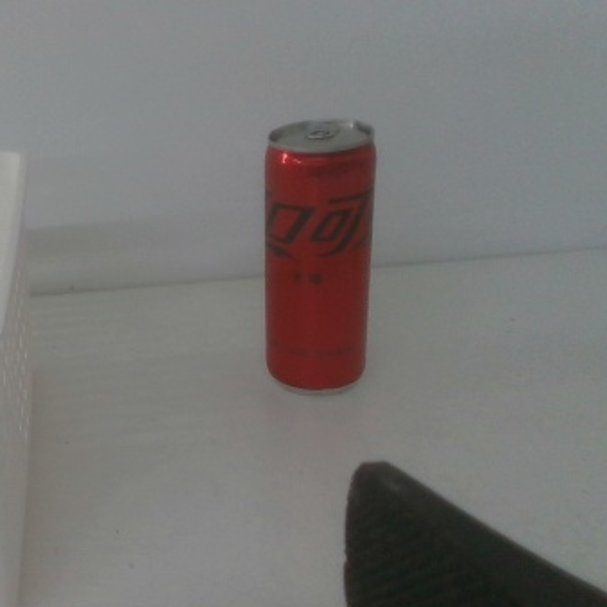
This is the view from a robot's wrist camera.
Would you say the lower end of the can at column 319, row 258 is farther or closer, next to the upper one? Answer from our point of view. Farther
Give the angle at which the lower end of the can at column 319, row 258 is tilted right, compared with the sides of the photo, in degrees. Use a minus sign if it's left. -3
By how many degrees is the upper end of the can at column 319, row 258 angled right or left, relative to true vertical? 0°
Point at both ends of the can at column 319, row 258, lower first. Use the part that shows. column 312, row 391 and column 326, row 121
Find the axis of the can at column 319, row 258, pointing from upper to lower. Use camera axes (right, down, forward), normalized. x=-0.03, y=0.84, z=0.54
